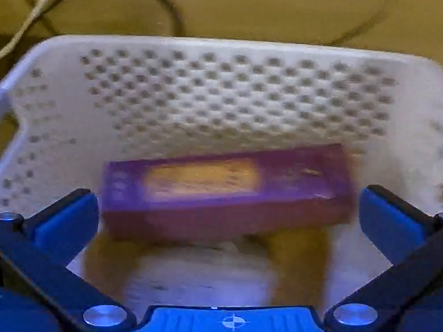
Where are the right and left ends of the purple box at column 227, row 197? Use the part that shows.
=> column 354, row 183 and column 100, row 204
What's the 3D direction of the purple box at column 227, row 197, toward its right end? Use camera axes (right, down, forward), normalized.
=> (0.99, -0.09, -0.09)
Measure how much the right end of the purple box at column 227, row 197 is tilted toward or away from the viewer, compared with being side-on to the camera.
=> 5° toward
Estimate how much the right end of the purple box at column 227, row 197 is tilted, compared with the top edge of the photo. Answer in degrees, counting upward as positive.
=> 5
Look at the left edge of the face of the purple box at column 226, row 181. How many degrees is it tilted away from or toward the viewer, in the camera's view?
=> 7° away
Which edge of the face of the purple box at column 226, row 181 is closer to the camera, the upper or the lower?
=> lower
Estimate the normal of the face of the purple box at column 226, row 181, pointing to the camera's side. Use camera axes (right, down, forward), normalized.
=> (-0.11, -0.50, -0.86)
